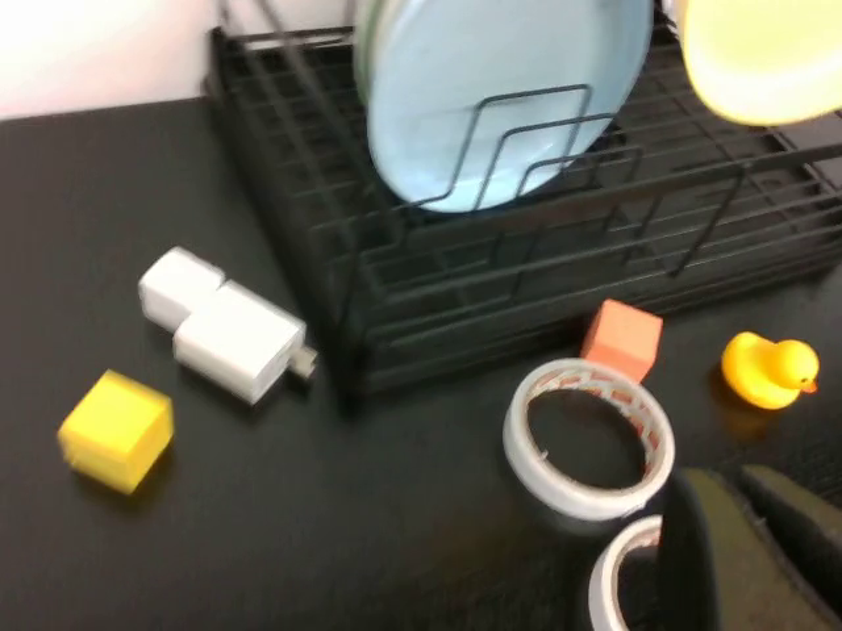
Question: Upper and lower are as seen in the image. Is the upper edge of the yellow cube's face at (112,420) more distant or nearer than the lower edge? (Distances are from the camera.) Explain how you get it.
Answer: Normal (right, down, forward): x=0.22, y=-0.61, z=-0.76
Result: More distant

